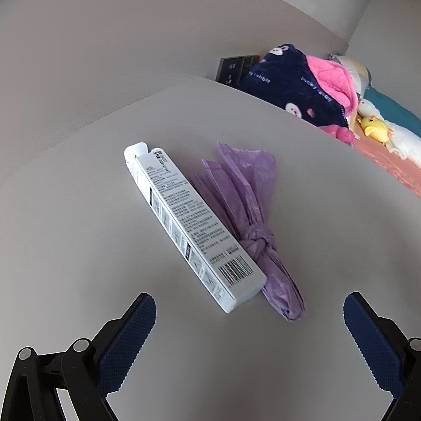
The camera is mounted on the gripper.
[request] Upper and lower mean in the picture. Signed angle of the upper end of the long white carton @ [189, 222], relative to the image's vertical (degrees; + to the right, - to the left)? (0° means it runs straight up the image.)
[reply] -34
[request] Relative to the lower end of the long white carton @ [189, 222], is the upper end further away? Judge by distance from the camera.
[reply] yes
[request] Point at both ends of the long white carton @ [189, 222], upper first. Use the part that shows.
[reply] [137, 140] and [247, 301]
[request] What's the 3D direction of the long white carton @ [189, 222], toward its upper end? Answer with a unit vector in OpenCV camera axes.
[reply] (-0.53, -0.70, 0.47)
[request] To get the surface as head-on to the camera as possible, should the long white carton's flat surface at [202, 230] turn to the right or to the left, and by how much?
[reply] turn it left by 9°
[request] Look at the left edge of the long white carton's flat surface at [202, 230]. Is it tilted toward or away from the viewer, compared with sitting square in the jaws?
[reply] toward
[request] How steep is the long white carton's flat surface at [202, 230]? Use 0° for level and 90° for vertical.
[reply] 1°
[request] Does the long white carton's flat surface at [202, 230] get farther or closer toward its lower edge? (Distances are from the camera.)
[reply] closer
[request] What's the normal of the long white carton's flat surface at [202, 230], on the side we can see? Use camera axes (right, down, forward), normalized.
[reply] (0.15, -0.64, -0.75)
